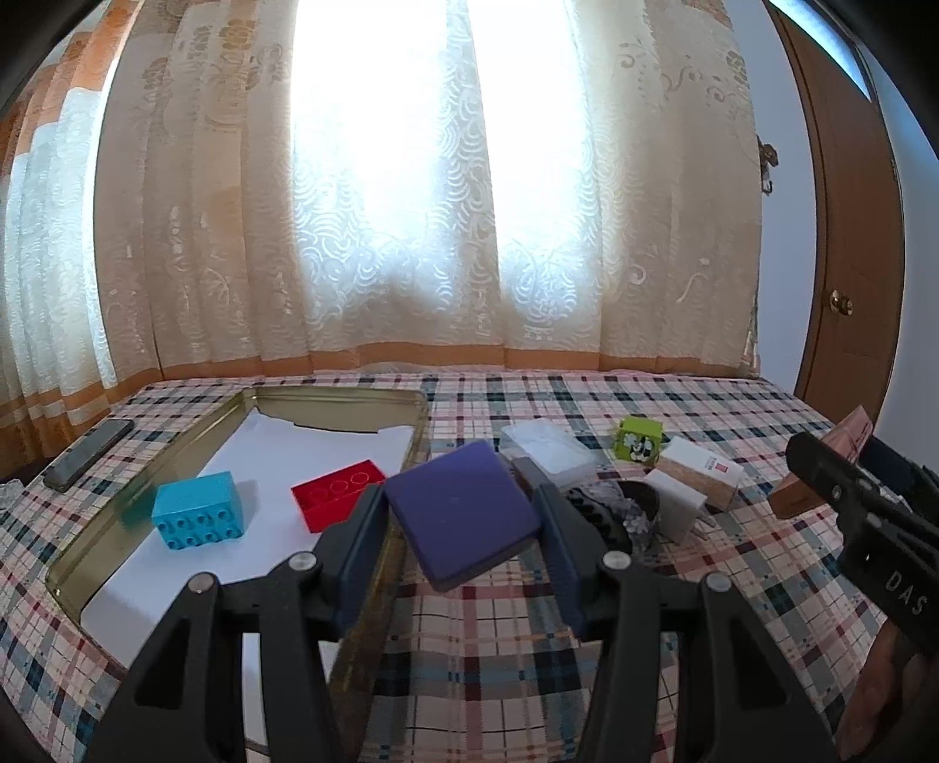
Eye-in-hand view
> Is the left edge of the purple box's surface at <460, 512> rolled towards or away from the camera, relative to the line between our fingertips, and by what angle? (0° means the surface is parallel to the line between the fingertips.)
2 degrees away from the camera
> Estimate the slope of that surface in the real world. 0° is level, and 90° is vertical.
22 degrees
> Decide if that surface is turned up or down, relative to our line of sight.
up
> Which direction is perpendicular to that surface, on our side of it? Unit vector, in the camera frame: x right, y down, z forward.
[0.00, -0.71, -0.70]
